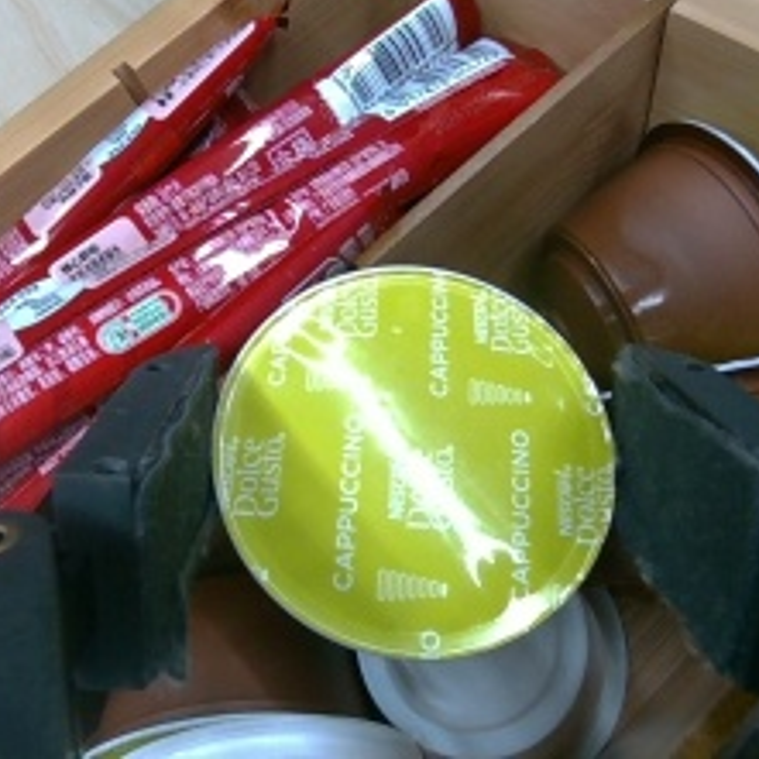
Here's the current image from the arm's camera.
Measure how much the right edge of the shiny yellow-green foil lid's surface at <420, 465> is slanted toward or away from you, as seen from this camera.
Away from me by 6°.
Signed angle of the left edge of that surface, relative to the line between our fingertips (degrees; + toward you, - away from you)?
0
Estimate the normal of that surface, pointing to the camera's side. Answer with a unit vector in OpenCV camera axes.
[0.05, -0.24, -0.97]
